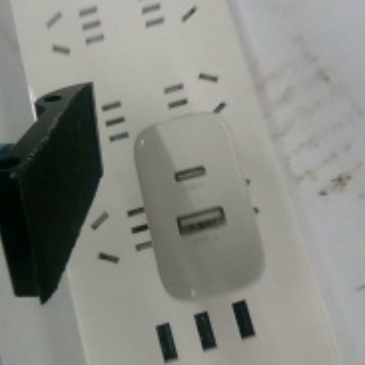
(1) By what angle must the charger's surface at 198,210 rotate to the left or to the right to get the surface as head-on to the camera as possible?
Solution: turn it 4° right
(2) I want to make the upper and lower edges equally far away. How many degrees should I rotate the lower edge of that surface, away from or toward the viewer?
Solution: turn it 3° away from the viewer
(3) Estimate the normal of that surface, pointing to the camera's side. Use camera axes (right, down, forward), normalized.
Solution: (-0.11, -0.12, -0.99)
